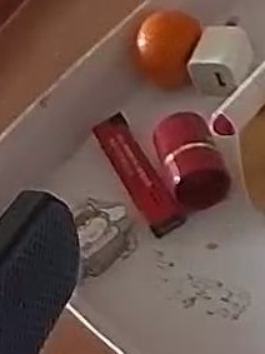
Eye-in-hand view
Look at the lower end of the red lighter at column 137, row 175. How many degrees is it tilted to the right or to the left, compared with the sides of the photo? To the right by 32°
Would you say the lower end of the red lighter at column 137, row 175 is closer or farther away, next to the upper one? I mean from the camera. Closer
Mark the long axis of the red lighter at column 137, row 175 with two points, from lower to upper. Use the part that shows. column 172, row 230 and column 104, row 120
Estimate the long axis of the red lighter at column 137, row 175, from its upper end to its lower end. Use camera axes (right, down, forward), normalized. x=0.40, y=0.65, z=-0.65
